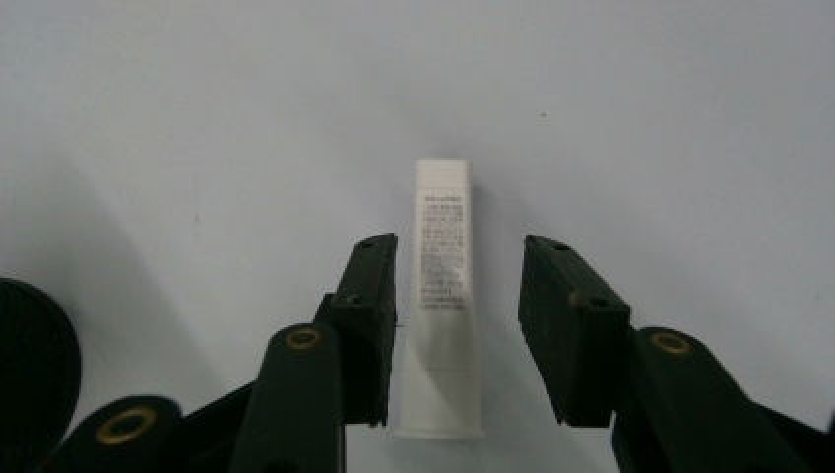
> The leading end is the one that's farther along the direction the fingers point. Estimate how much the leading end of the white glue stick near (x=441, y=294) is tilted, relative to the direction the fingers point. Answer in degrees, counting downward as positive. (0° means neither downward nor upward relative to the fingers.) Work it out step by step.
Ends: upper (x=445, y=160); lower (x=437, y=439)
Axis, lower to upper (right, down, forward): (0.05, -0.94, 0.35)
Fingers: (-0.01, -0.31, 0.95)
Result: -52
